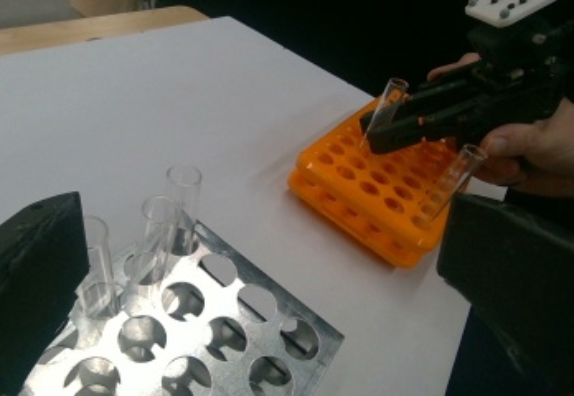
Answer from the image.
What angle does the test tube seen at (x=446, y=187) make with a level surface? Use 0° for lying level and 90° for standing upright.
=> 86 deg
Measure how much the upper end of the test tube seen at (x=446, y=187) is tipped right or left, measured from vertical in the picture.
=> right by 39 deg
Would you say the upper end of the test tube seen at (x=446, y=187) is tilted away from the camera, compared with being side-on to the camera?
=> no
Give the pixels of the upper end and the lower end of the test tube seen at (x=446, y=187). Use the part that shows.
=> (x=478, y=147) and (x=416, y=224)
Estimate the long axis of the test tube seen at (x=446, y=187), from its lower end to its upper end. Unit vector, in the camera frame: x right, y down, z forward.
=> [0.28, -0.70, -0.66]
